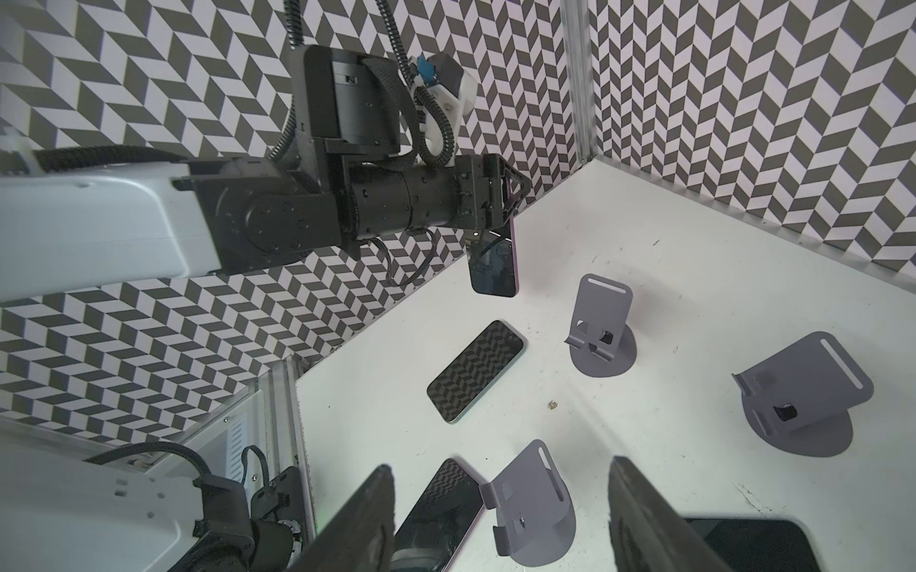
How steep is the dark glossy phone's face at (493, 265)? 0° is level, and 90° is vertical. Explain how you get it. Normal (right, down, forward): [-0.46, 0.33, -0.82]
Up: [-0.35, -0.65, -0.68]
Result: 59 degrees
